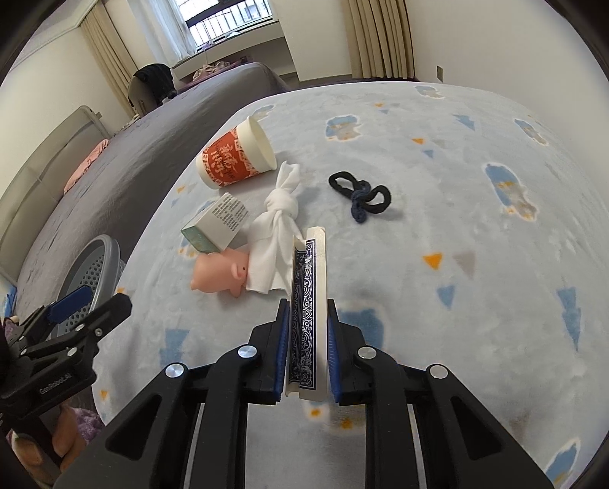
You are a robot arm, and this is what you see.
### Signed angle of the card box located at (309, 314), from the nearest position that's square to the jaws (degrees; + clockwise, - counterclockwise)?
2

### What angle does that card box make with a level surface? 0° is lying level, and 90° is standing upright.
13°

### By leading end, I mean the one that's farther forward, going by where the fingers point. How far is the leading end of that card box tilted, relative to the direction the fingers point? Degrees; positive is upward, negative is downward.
55

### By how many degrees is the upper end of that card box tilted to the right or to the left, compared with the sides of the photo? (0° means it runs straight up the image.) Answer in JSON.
{"direction": "right", "degrees": 2}

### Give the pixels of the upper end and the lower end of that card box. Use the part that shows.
(311, 226) and (306, 401)

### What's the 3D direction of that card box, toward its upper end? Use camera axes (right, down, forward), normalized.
[0.03, -0.93, 0.38]

